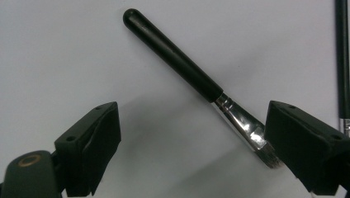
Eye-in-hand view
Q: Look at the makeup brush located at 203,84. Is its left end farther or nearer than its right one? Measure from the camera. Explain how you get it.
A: Ends: left 126,11; right 284,162
Axis, right to left (right, down, forward): (-0.73, -0.67, -0.13)
Result: Nearer.
